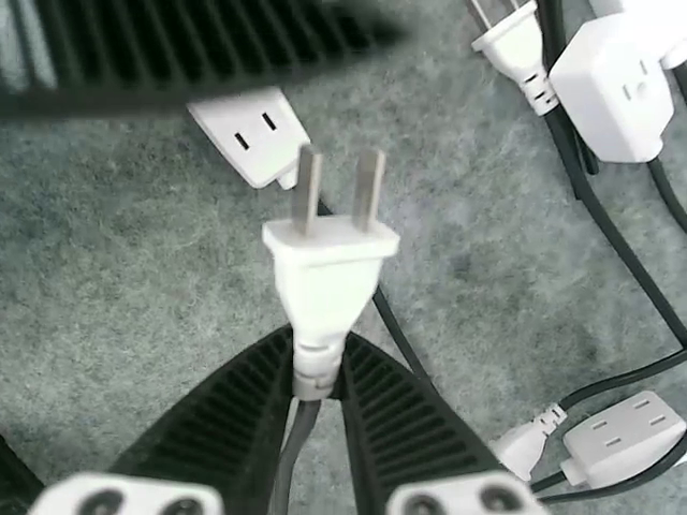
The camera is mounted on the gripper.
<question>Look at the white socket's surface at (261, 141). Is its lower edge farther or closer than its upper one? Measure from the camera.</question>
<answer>farther</answer>
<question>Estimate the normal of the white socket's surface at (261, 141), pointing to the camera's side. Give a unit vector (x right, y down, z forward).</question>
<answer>[0.17, 0.41, -0.90]</answer>
